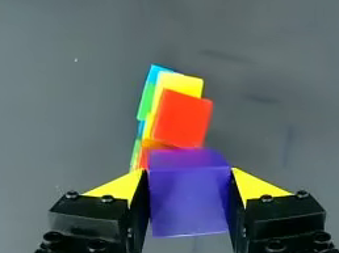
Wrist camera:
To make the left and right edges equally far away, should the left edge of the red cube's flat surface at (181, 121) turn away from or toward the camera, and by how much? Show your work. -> Normal (right, down, forward): [0.09, 0.12, -0.99]
Result: turn it away from the camera by 8 deg
